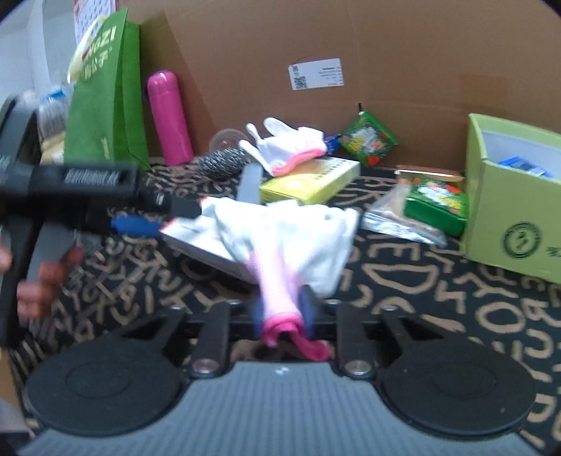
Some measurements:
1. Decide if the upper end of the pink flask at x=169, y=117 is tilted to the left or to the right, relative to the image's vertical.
Left.
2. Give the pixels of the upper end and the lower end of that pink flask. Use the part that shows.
x=160, y=71 and x=180, y=164
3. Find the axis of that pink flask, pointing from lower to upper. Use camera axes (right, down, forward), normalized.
x=-0.10, y=-0.83, z=-0.54
